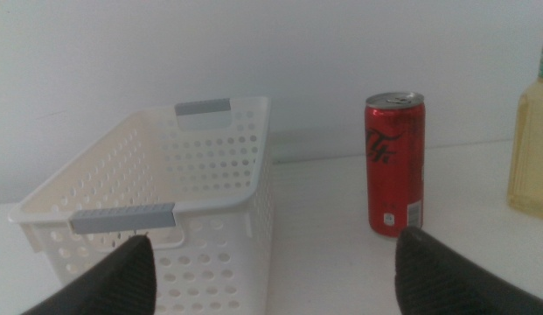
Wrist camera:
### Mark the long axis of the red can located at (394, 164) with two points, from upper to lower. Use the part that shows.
(393, 92) and (396, 237)

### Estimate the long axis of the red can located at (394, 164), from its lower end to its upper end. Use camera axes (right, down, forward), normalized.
x=-0.14, y=-0.90, z=-0.41

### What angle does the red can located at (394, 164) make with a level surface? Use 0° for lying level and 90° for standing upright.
89 deg

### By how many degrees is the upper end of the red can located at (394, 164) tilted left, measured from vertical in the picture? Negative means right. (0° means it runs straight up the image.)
1

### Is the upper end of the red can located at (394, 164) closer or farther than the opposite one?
Closer

